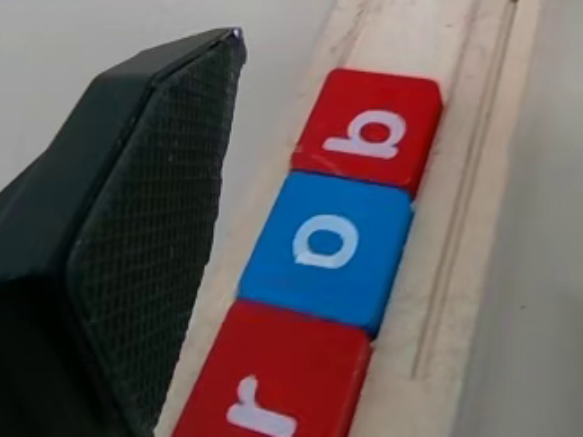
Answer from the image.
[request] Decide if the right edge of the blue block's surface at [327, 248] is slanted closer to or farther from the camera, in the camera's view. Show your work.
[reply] Normal (right, down, forward): [-0.25, -0.50, -0.83]
Result: Closer to the camera
